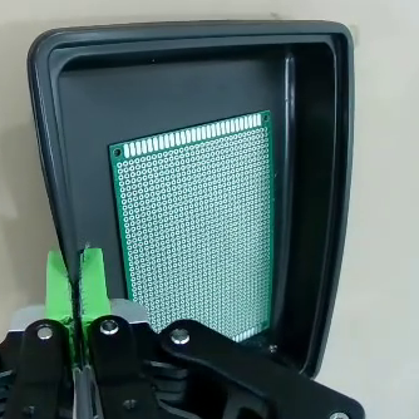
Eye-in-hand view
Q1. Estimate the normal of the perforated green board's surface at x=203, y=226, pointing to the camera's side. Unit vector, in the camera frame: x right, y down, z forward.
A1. x=0.51, y=0.31, z=-0.80

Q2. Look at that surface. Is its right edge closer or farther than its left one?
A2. farther

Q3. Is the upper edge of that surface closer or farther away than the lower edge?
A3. closer

